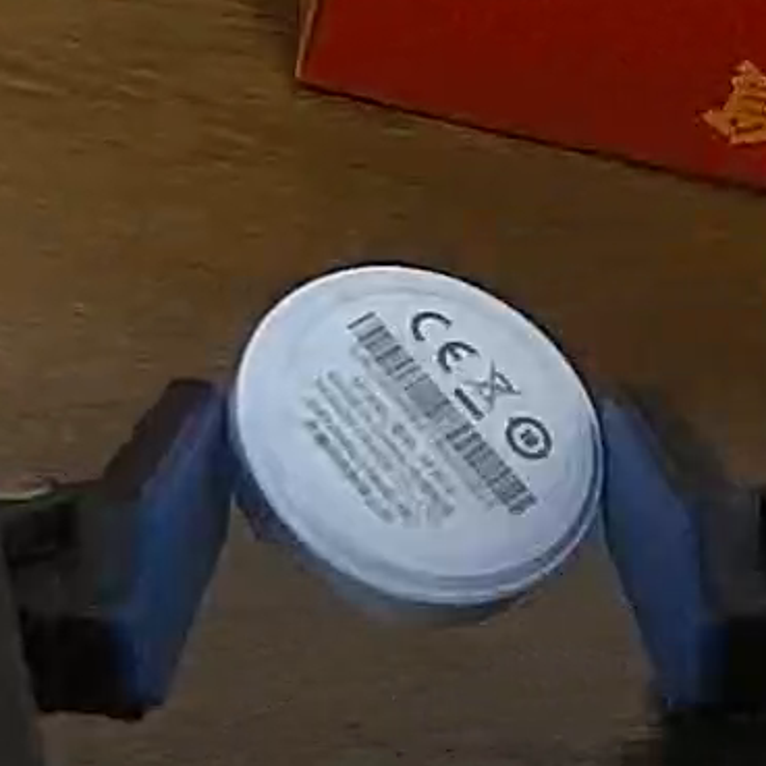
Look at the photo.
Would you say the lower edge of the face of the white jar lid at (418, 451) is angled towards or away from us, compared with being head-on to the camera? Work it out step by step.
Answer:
Normal (right, down, forward): [0.11, -0.60, -0.79]
Result: towards
